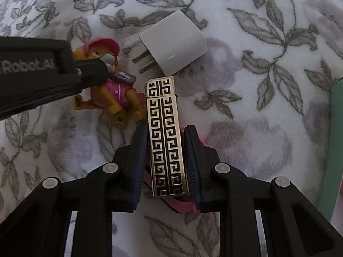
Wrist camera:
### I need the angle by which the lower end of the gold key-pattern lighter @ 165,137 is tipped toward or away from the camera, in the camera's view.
24° toward the camera

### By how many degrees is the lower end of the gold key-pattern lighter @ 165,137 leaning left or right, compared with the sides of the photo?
5° right

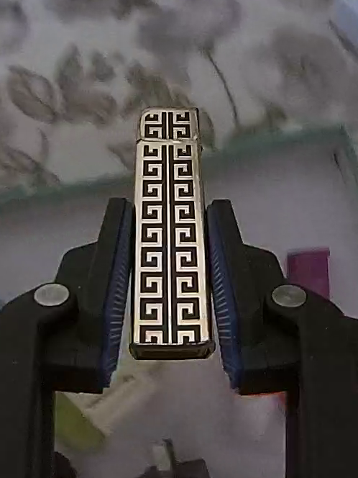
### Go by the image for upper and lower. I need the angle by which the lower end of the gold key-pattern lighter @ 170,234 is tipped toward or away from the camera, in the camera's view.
34° toward the camera

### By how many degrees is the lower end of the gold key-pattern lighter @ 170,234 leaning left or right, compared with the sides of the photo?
2° right

